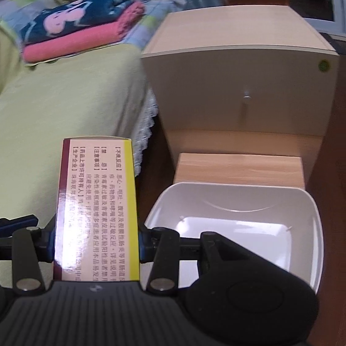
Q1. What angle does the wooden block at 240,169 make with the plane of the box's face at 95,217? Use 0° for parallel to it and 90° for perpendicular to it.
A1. 28°

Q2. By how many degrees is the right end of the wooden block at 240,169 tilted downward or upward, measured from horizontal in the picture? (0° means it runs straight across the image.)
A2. Downward by 3°

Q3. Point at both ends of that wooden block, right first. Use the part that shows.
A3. 306,173 and 174,166

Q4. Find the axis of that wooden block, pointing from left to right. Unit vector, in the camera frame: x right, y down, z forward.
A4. (0.97, 0.07, -0.25)

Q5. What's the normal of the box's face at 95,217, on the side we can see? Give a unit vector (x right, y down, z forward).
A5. (0.30, -0.46, -0.84)

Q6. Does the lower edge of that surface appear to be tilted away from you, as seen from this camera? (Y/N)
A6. N

